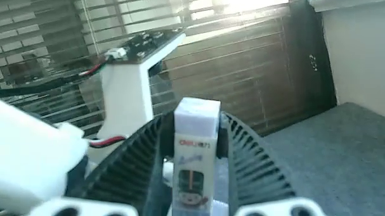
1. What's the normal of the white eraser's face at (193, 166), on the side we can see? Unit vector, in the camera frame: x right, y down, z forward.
[-0.23, 0.33, -0.92]
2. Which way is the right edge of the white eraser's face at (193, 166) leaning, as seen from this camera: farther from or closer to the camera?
closer
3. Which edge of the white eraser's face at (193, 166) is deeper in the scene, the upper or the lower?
lower
